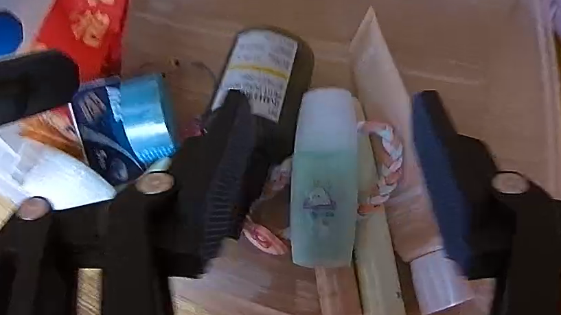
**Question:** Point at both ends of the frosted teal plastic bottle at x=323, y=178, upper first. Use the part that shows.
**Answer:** x=328, y=88 and x=319, y=267

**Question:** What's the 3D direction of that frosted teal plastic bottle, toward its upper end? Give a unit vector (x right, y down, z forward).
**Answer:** (0.10, -0.94, 0.32)

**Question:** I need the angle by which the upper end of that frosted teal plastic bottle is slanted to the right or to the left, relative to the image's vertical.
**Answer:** 3° to the right.

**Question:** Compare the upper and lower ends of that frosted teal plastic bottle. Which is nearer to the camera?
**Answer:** The lower end.

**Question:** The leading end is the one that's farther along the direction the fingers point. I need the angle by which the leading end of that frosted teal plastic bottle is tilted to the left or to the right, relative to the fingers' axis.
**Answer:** 3° to the right.

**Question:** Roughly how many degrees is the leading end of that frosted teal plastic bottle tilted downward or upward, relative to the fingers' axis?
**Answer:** 34° upward.

